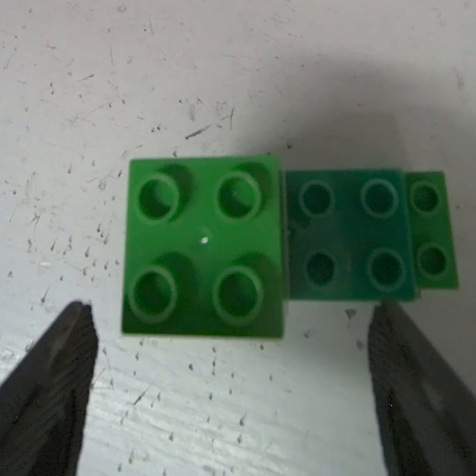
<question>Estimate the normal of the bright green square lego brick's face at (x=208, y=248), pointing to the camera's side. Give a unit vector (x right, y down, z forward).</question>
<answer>x=-0.12, y=0.07, z=-0.99</answer>
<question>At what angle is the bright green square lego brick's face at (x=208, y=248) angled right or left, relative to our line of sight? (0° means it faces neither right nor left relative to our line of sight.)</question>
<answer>Left by 11 degrees.</answer>
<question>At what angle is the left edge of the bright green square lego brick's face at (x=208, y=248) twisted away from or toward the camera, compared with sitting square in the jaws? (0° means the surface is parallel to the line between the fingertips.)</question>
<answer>Away from the camera by 8 degrees.</answer>
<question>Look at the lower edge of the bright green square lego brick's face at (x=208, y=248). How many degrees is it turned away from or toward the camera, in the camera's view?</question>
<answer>Away from the camera by 5 degrees.</answer>
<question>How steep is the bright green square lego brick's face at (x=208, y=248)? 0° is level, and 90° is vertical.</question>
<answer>2 degrees.</answer>
